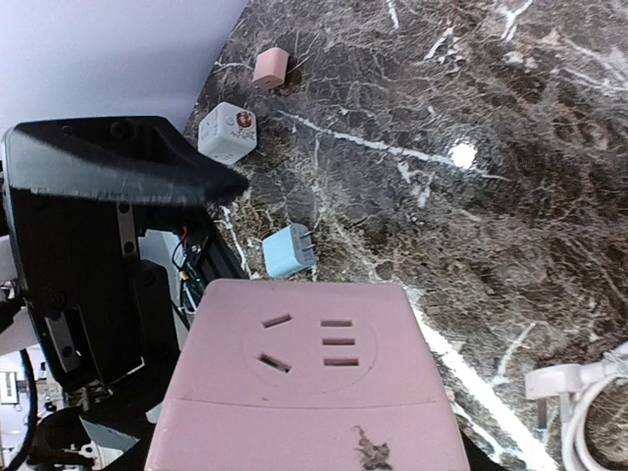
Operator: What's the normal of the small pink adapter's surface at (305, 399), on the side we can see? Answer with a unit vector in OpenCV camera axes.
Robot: (0.05, -0.89, -0.45)
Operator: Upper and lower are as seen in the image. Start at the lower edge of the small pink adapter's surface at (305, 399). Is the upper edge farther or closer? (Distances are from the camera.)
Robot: Farther.
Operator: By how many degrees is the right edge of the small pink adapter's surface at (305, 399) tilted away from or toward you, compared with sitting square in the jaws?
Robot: Away by 2 deg.
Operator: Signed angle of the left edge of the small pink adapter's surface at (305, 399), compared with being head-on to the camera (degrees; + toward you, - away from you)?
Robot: 2
